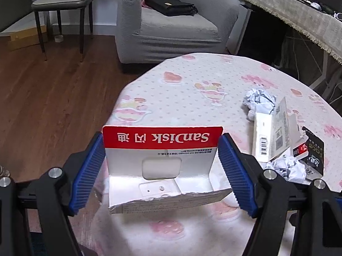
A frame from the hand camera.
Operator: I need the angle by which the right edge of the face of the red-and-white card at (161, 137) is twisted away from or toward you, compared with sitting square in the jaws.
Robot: 4 degrees away
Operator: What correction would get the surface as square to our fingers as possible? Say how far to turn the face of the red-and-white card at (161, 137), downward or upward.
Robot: Turn it 5 degrees up
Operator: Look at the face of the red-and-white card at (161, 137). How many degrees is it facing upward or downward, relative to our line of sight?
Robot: 35 degrees down
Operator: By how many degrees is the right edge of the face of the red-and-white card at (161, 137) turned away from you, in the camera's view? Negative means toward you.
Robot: 5
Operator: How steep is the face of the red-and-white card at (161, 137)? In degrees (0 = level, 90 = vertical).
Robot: 72 degrees
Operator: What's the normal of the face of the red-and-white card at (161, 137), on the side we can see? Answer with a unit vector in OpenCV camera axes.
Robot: (0.12, 0.54, -0.83)
